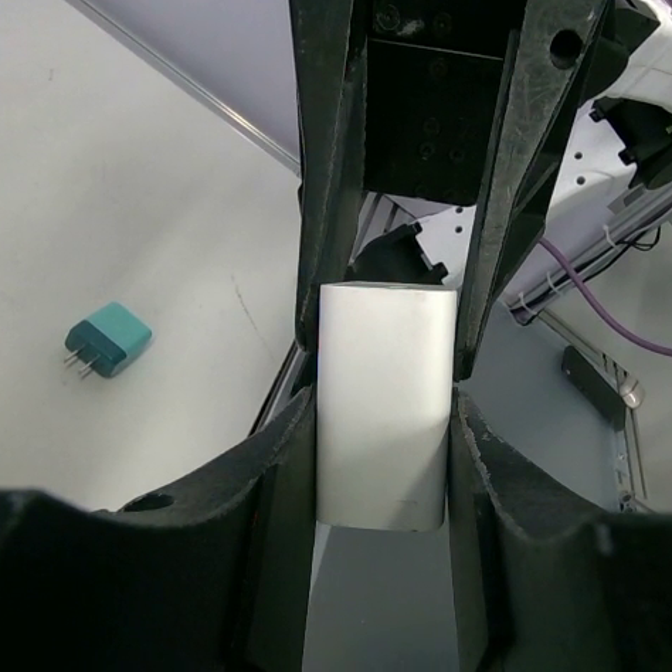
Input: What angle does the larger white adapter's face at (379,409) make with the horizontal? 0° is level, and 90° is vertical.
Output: 56°
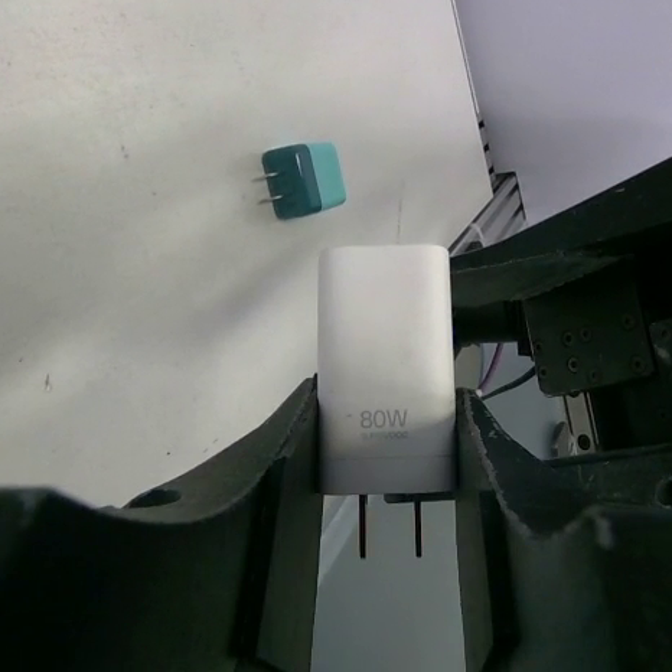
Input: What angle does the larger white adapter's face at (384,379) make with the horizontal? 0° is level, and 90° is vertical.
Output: 63°
